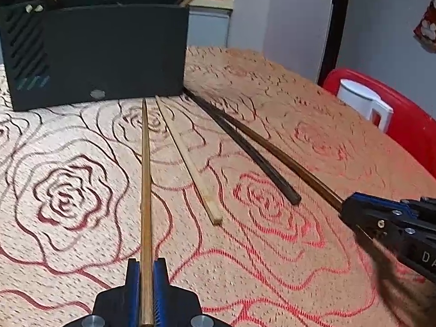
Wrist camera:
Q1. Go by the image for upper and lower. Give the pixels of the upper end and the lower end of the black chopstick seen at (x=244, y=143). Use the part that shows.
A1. (x=185, y=87) and (x=298, y=204)

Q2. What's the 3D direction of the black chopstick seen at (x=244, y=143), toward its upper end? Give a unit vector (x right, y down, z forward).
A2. x=-0.44, y=-0.56, z=0.70

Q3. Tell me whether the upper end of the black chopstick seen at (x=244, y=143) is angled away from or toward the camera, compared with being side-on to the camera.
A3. Away

